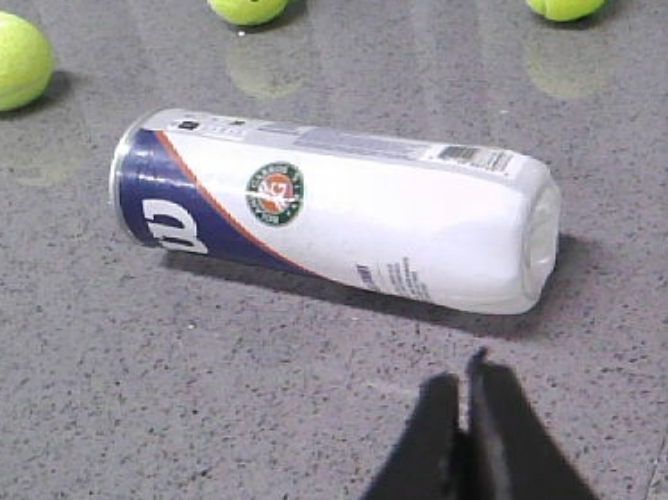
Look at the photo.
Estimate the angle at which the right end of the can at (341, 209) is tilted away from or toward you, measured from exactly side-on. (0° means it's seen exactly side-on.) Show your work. Ends: right (557, 246); left (110, 170)
Axis, left to right (right, down, forward): (0.88, 0.17, -0.44)
Result: toward by 28 degrees
